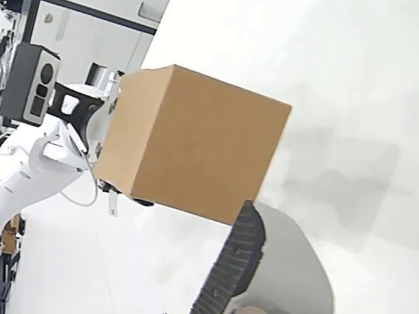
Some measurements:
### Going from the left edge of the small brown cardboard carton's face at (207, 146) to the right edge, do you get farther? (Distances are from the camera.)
Yes.

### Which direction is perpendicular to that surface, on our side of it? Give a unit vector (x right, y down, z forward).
(0.38, 0.14, -0.91)

